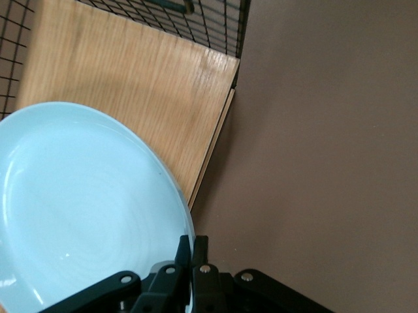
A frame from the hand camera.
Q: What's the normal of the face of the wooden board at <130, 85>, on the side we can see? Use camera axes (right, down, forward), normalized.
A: x=-0.07, y=0.11, z=-0.99
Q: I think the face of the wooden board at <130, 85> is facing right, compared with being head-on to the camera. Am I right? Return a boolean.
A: False
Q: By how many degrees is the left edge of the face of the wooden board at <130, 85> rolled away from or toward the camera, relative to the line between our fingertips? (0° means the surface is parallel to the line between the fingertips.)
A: Away by 4 degrees
